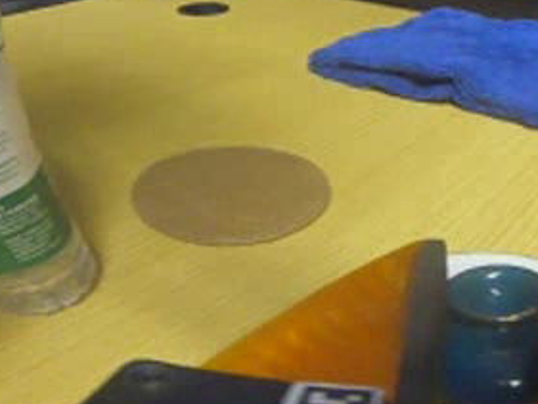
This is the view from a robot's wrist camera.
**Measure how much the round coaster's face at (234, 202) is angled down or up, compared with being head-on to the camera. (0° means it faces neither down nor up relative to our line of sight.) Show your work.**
Normal (right, down, forward): [-0.12, -0.81, -0.58]
Result: 55° up

